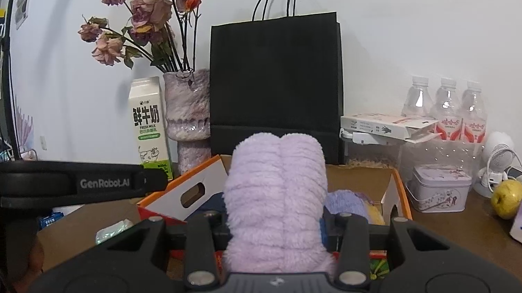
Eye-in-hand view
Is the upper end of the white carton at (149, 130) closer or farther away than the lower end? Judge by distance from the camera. closer
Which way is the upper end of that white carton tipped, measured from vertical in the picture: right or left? left
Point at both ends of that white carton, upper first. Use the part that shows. (141, 78) and (161, 181)
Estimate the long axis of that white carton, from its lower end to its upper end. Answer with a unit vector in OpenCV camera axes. x=-0.12, y=-0.96, z=-0.27
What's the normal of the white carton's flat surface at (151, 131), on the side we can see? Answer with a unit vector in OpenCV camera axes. x=0.28, y=0.24, z=-0.93
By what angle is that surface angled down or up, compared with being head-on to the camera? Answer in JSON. {"direction": "down", "degrees": 11}
